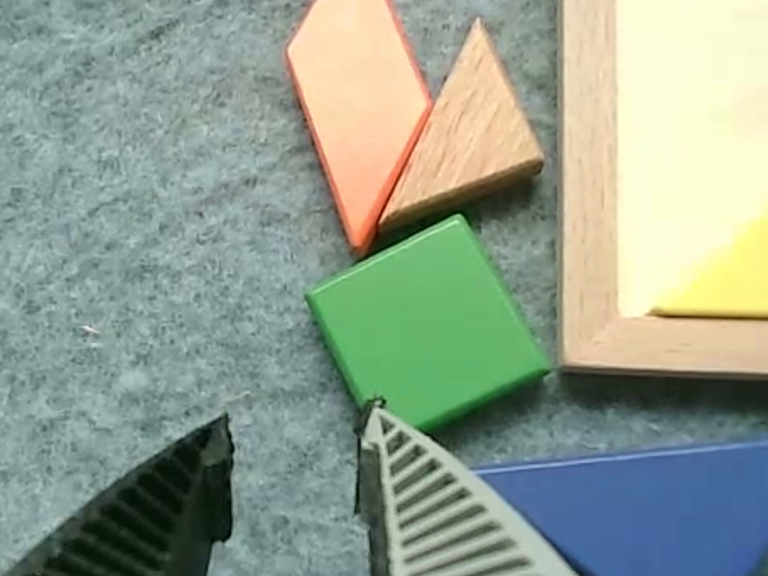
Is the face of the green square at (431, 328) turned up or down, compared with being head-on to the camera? up
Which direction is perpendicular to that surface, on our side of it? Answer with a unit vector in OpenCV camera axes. x=-0.06, y=-0.27, z=-0.96
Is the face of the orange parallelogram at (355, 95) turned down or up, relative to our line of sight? up
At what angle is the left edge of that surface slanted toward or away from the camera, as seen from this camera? away from the camera by 8°
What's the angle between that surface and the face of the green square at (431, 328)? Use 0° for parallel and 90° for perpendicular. 1°
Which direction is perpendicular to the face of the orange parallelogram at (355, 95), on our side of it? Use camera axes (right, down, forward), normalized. x=-0.07, y=-0.27, z=-0.96
